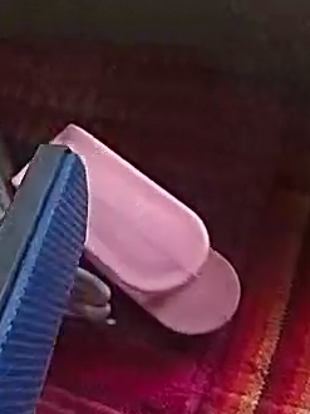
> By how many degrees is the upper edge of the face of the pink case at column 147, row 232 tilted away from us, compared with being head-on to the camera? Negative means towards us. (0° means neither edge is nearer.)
22
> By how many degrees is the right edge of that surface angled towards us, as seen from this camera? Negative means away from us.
20
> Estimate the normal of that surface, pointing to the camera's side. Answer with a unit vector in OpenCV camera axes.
(-0.32, -0.38, -0.87)
